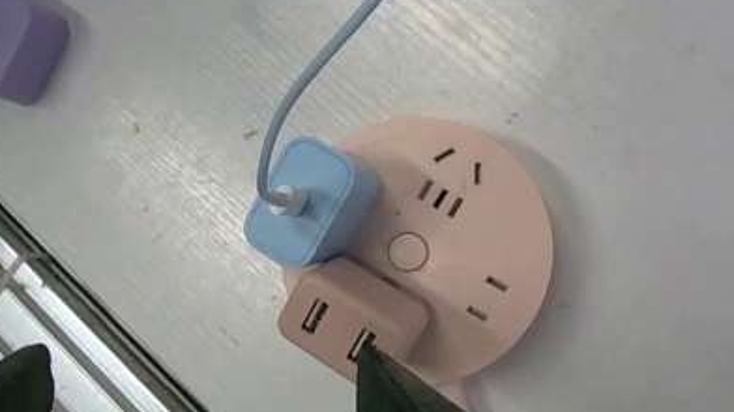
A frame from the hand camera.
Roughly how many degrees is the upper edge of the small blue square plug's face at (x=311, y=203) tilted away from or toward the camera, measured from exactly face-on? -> Away by 4 degrees.
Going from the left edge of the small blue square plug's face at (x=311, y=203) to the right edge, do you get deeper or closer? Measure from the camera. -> Closer.
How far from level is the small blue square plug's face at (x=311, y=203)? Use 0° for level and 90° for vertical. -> 0 degrees.
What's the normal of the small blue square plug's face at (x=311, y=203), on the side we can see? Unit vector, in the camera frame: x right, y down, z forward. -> (-0.21, -0.06, -0.98)
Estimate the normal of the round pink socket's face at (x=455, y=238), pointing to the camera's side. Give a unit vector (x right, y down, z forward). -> (-0.21, -0.06, -0.98)
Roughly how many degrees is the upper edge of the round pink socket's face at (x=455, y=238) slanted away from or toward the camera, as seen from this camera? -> Away by 1 degree.
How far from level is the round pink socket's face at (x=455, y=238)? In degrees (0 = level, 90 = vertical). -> 0 degrees.
